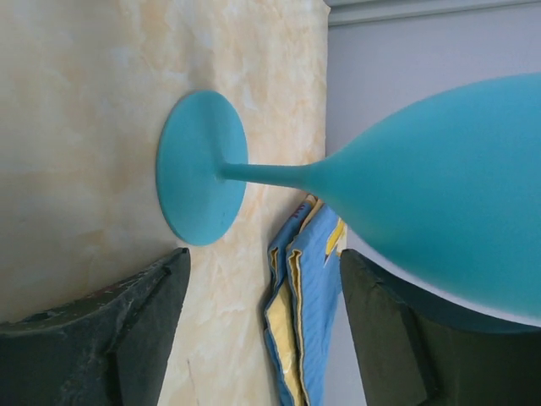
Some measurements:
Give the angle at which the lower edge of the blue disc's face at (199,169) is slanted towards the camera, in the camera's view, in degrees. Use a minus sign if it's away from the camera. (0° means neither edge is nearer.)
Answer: -4
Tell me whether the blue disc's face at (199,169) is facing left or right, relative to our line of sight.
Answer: Right.
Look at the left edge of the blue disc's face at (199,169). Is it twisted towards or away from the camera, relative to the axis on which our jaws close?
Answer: Towards.
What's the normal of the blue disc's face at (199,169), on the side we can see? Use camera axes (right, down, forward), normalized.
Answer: [0.92, 0.09, -0.39]
